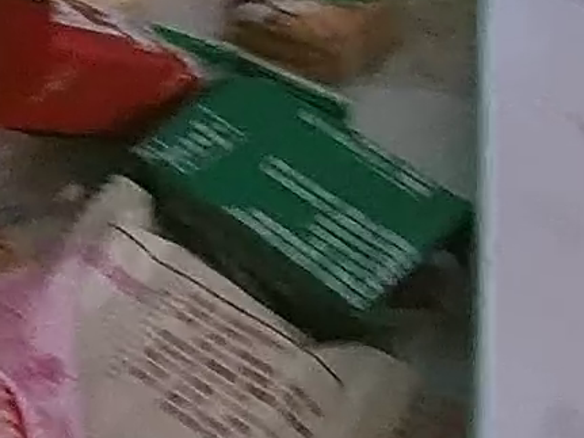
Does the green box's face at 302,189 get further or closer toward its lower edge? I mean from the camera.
Closer.
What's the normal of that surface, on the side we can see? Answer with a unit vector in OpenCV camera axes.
[0.01, -0.65, -0.76]
